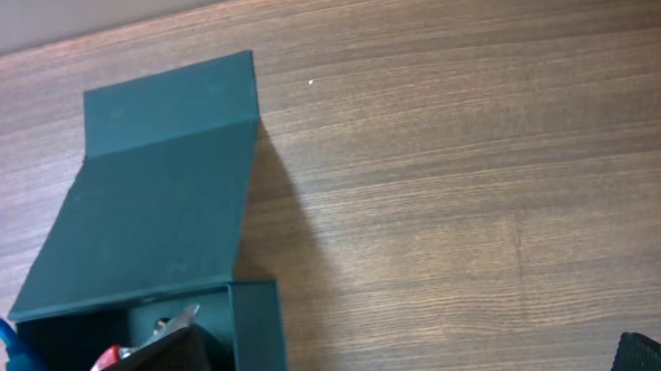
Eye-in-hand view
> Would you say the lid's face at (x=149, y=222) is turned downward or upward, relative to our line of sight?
up
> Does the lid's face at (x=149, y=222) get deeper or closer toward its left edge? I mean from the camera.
deeper
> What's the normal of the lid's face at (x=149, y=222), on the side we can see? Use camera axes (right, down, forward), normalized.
(-0.33, -0.60, -0.73)
